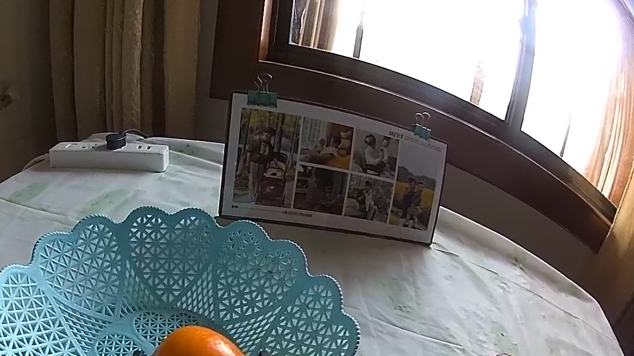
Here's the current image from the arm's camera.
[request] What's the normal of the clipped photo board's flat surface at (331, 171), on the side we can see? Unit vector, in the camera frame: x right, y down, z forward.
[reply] (0.32, 0.08, -0.94)
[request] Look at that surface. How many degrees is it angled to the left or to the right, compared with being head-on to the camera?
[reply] 21 deg right
